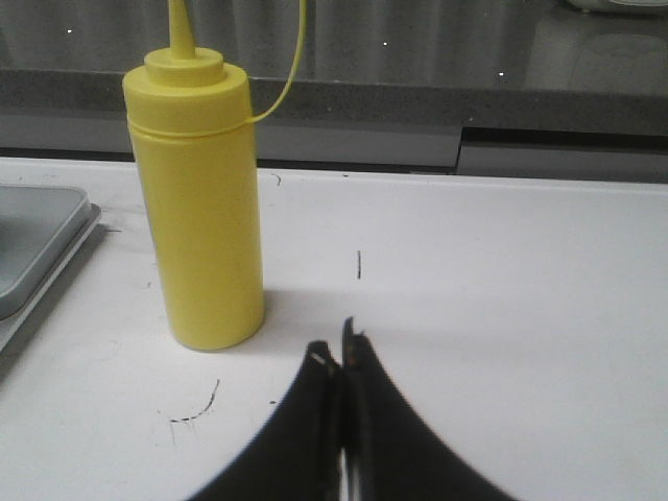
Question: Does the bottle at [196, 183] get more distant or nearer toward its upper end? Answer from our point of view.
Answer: nearer

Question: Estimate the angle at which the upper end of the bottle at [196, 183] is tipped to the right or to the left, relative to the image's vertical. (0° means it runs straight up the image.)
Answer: 8° to the left

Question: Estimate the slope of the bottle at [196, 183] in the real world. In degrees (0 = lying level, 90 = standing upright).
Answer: 87°

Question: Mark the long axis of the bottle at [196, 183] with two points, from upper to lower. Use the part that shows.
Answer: [170, 0] and [218, 348]

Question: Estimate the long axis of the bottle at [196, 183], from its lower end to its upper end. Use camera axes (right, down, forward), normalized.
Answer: [0.01, -0.85, -0.53]

